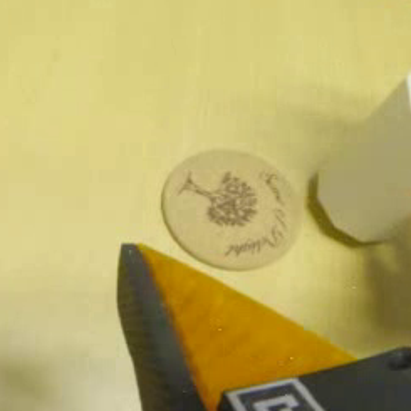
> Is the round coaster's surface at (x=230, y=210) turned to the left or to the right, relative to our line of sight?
to the right
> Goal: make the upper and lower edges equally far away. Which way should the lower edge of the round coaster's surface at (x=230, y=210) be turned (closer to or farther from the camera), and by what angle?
turn it 29 deg farther from the camera
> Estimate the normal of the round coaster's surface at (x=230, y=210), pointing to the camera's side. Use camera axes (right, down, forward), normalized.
[0.34, -0.45, -0.83]
